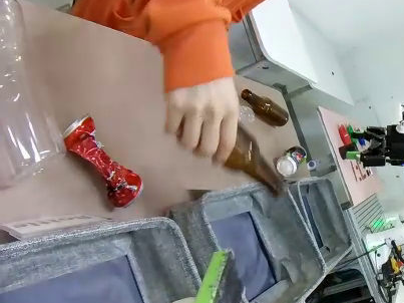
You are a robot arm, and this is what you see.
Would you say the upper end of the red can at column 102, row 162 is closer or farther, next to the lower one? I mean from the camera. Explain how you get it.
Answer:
Ends: upper column 71, row 124; lower column 134, row 199
Axis, lower to upper (right, down, forward): [-0.58, -0.74, -0.33]
Result: closer
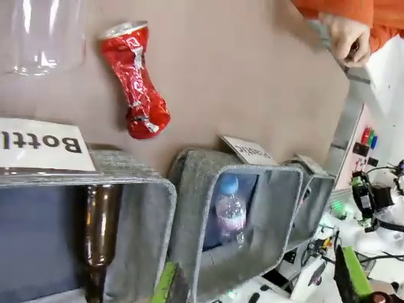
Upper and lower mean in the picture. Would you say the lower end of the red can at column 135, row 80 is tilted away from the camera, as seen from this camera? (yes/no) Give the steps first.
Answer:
Ends: lower column 154, row 135; upper column 117, row 25
Axis, upper to lower (right, down, forward): [0.22, 0.78, 0.59]
Result: yes
